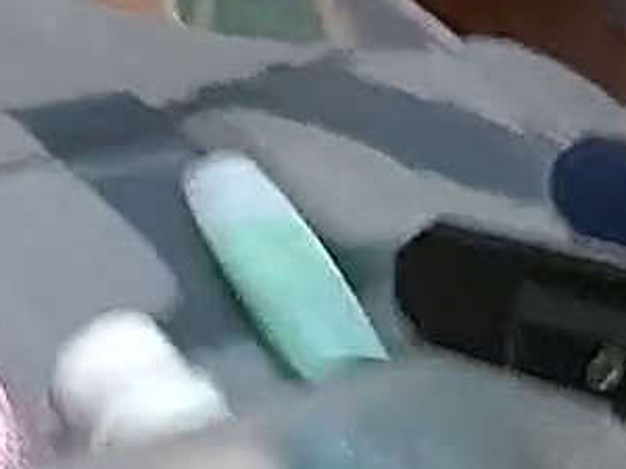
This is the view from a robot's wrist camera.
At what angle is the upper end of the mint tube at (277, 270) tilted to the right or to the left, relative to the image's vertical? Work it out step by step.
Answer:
Ends: upper (201, 158); lower (351, 383)
Result: 34° left
